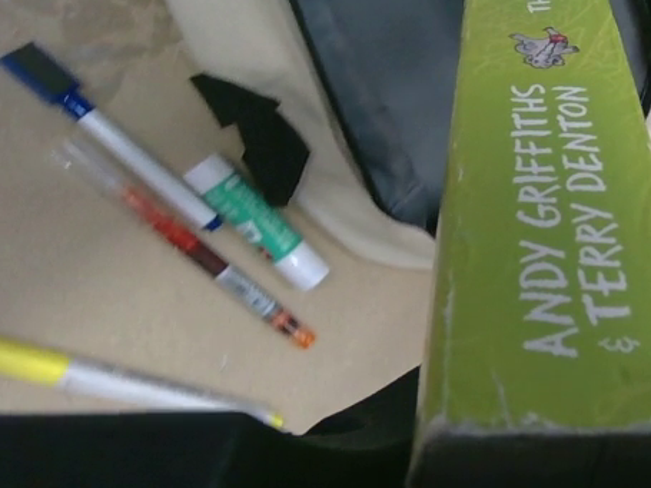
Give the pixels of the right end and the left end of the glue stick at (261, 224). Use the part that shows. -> (319, 282) and (199, 163)
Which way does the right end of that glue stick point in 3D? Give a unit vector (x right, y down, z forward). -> (0.65, 0.73, 0.21)
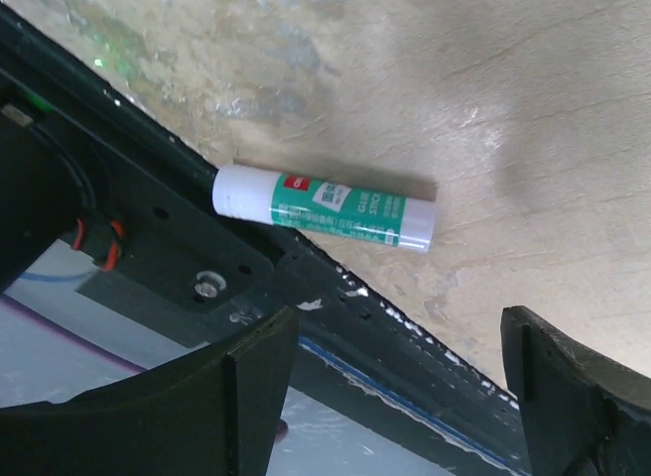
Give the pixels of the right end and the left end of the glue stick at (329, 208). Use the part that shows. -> (433, 229) and (213, 185)
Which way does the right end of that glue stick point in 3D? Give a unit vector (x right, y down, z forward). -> (0.96, 0.20, -0.18)
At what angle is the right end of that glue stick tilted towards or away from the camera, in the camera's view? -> Towards by 11 degrees.
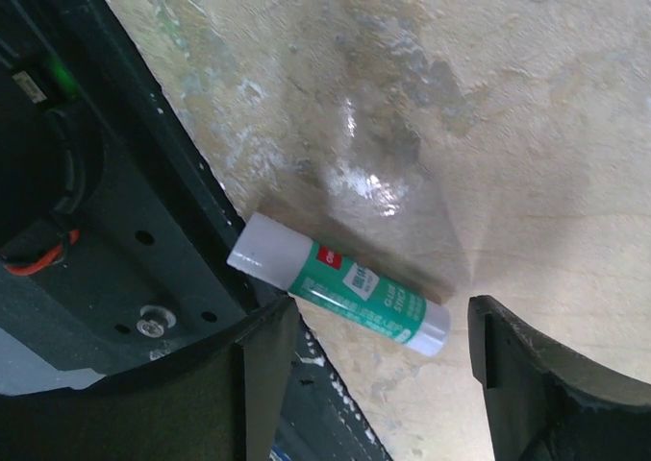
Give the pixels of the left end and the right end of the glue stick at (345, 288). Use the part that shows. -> (239, 237) and (447, 337)
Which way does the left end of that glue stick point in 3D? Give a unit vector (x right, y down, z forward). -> (-0.88, -0.47, -0.13)
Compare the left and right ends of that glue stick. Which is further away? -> Right.
